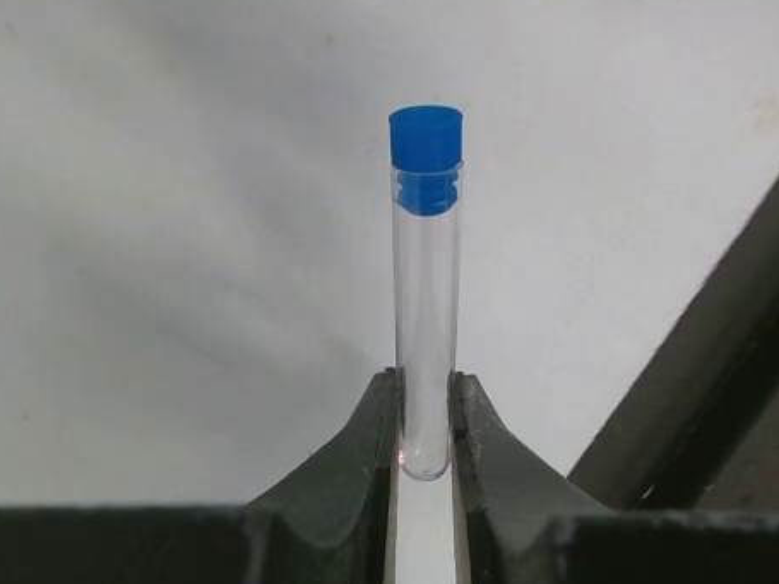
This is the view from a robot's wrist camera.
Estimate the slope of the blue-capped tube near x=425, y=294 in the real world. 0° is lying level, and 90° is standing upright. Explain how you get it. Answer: Ends: upper x=427, y=106; lower x=424, y=480
Axis, lower to upper (right, down, forward): x=-0.02, y=-0.85, z=-0.53
Up: x=0.08, y=0.14, z=-0.99
Result: 24 deg.
